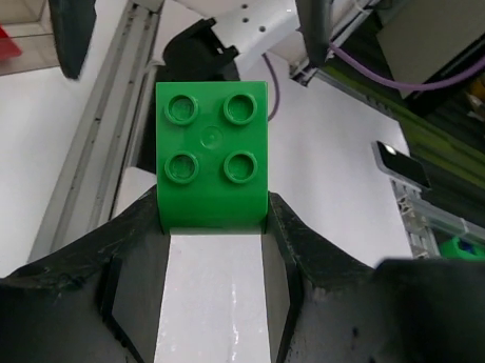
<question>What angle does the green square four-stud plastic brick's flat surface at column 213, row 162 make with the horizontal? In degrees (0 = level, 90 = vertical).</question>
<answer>54°</answer>
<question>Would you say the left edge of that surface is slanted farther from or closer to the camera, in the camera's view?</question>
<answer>farther from the camera</answer>
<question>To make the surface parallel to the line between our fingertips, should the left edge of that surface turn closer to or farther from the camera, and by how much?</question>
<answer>turn it 6° closer to the camera</answer>
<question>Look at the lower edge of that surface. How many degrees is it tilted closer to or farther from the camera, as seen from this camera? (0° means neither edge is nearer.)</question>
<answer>2° farther from the camera</answer>
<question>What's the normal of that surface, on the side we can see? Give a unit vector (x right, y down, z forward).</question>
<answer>(-0.08, 0.08, -0.99)</answer>
